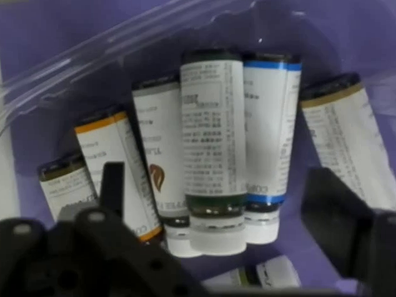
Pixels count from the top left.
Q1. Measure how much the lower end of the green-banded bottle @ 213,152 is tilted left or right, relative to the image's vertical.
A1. right by 2 degrees

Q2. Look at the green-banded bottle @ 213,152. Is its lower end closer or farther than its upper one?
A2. farther

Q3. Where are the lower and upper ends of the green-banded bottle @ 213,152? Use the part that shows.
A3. 216,256 and 210,50

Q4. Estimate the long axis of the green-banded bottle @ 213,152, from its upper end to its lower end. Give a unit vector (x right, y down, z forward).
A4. (0.03, 0.97, 0.22)

